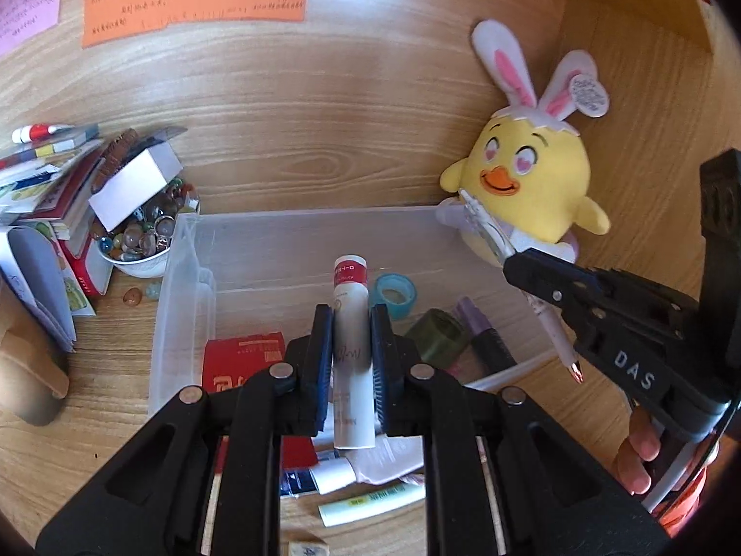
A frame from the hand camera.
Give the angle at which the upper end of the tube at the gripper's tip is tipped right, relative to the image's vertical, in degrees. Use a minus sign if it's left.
-2
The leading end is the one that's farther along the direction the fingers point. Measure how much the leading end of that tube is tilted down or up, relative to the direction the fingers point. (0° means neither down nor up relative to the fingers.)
up by 39 degrees
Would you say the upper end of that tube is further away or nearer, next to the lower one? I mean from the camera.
further away
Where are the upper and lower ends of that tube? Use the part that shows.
349,255 and 355,450
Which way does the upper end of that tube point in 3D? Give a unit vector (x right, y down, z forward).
x=-0.06, y=-0.88, z=0.47
